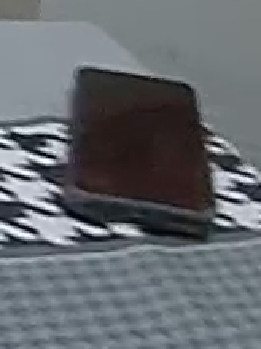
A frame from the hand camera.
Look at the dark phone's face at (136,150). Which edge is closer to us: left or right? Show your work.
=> Normal (right, down, forward): [0.19, -0.87, -0.45]
Result: Left.
